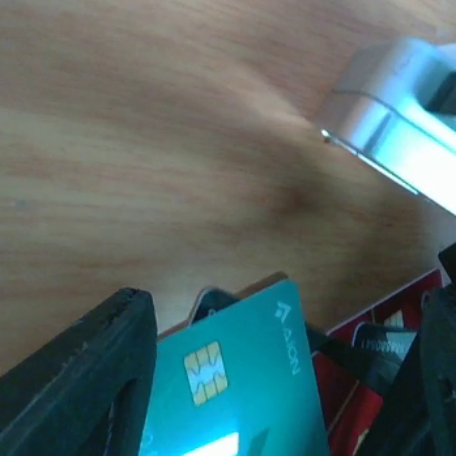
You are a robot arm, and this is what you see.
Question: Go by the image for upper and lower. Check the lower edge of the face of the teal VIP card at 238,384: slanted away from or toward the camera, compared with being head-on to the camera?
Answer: Away from the camera

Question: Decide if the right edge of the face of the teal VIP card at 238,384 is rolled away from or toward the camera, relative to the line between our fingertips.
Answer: Away from the camera

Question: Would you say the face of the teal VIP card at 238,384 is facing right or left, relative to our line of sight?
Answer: Right

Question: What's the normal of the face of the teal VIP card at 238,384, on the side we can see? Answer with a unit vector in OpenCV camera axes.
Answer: x=0.53, y=0.09, z=-0.84

